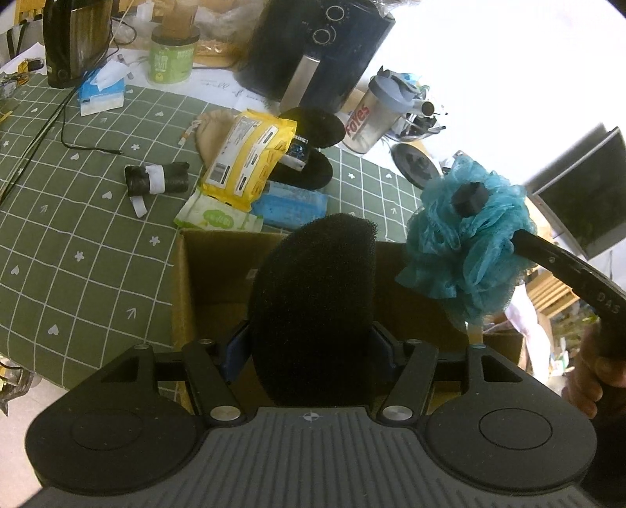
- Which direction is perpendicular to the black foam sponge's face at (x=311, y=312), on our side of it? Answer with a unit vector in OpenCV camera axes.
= (0.00, -0.08, -1.00)
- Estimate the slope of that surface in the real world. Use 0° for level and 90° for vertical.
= 34 deg
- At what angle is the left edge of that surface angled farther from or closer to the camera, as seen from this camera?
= 0 deg
